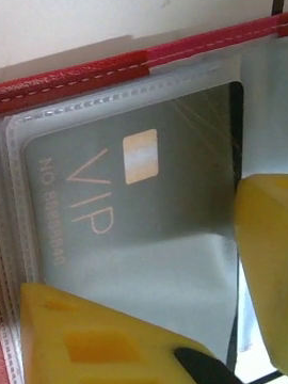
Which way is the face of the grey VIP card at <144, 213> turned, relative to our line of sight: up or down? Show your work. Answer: Normal (right, down, forward): (0.65, 0.34, -0.68)
Result: Down
